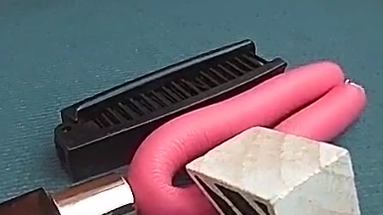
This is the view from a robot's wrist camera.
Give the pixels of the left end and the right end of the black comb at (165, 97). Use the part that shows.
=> (56, 153) and (277, 46)
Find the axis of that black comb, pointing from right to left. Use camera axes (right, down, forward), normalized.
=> (-0.74, 0.38, -0.55)
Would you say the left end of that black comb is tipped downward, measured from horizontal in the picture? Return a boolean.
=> True
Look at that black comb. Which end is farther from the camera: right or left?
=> The right end
